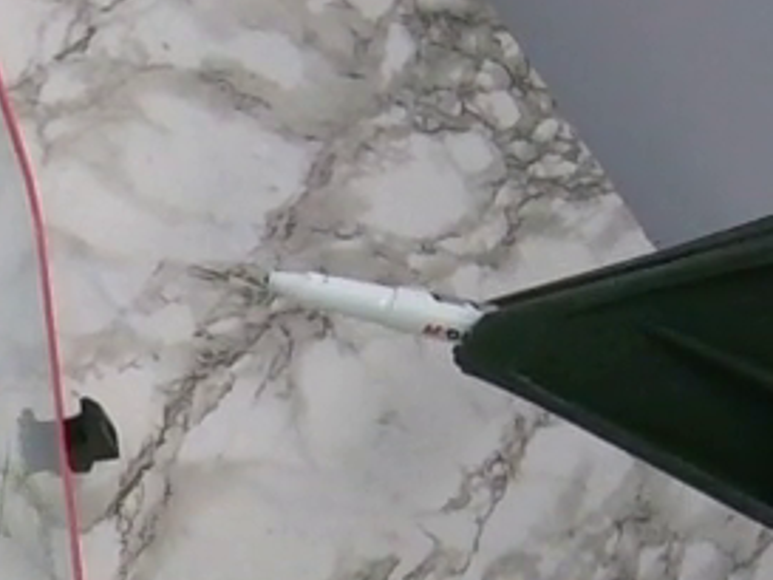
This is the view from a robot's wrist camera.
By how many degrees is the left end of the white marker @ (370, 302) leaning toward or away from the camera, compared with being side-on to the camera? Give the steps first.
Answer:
Ends: left (269, 280); right (477, 326)
Axis, right to left (right, down, forward): x=-0.96, y=-0.27, z=0.03
Result: 2° away.
